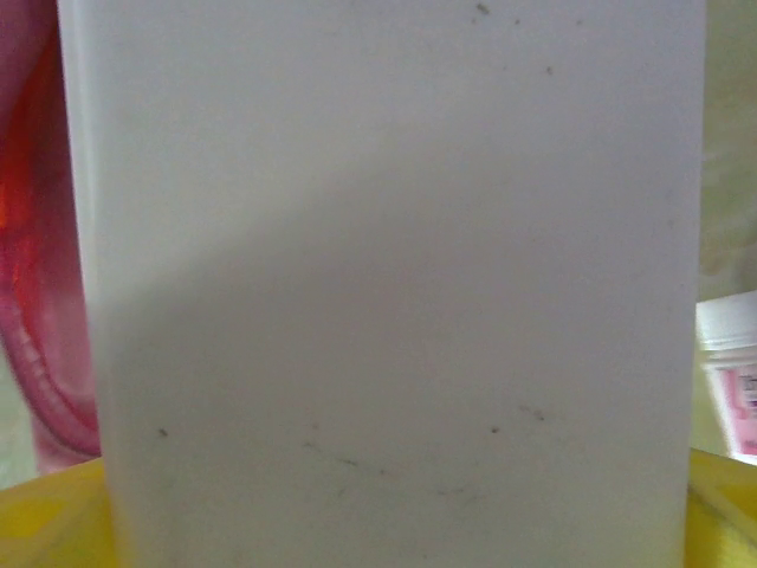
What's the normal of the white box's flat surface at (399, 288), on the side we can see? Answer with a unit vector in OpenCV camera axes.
(0.00, 0.08, -1.00)
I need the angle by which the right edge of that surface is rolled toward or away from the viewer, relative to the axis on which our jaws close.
1° away.
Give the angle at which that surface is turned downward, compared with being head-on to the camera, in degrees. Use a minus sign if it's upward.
5
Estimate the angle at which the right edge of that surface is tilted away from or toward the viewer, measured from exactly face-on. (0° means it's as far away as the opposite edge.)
3° away.
